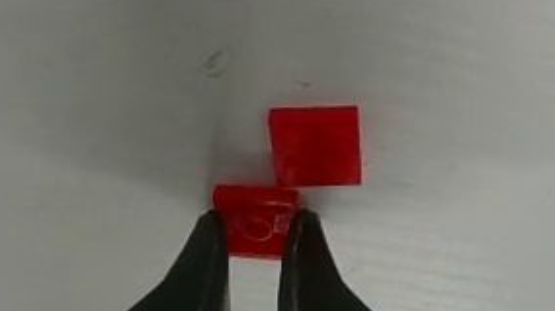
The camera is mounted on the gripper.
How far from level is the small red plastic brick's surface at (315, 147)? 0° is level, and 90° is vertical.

3 deg

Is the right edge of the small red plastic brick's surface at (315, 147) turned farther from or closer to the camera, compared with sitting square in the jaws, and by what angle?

closer by 4 deg

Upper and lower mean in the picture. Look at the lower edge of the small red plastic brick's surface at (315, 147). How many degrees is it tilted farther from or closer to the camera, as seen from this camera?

farther by 35 deg

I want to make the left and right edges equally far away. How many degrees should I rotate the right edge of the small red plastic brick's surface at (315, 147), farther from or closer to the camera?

turn it farther from the camera by 3 deg

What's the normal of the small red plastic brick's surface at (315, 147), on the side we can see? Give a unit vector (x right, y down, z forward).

[-0.09, 0.58, -0.81]

